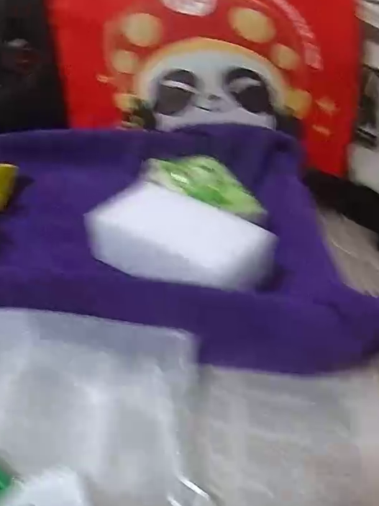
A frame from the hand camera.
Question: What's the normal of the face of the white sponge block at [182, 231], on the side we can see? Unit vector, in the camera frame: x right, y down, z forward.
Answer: x=0.00, y=-0.78, z=-0.62

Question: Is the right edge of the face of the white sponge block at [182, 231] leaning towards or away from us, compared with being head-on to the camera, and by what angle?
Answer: towards us by 2 degrees

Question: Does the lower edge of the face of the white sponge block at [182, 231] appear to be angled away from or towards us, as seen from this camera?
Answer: towards us

